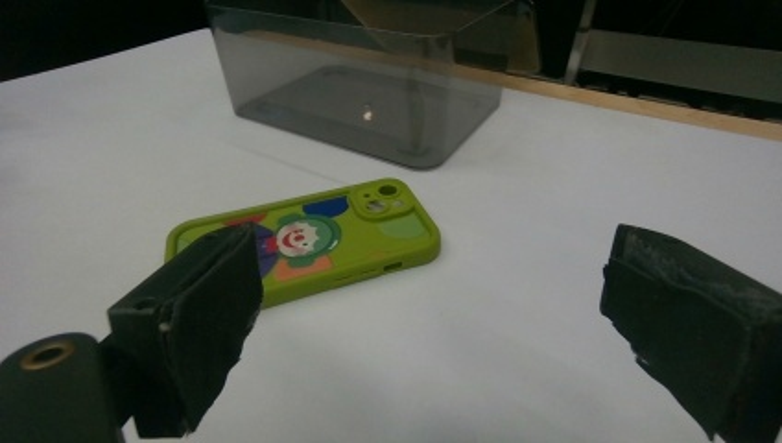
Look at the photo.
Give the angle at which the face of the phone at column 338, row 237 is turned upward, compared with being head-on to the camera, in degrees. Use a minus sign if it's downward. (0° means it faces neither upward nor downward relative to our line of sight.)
48
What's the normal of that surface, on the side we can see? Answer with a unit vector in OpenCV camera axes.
[-0.02, -0.76, -0.65]
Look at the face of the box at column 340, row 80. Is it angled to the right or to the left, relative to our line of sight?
Left
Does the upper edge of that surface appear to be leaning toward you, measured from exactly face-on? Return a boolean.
True
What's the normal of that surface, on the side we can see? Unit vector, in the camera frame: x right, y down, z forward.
[-0.52, 0.55, -0.65]
